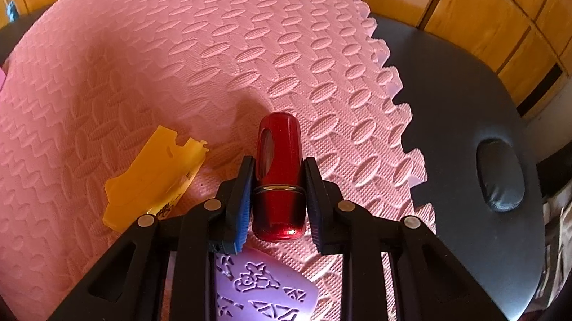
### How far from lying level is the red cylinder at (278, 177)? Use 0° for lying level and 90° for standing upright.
0 degrees.

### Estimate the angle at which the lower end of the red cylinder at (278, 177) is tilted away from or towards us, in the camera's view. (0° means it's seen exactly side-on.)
18 degrees towards.

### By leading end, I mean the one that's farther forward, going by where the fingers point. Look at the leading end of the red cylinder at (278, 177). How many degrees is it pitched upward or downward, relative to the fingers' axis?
40 degrees up.

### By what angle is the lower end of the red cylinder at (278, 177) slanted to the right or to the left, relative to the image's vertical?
1 degree left.

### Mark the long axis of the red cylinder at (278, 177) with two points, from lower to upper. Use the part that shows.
(276, 242) and (279, 112)

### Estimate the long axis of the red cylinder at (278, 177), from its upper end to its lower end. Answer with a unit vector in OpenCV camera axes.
[-0.01, 0.94, -0.35]

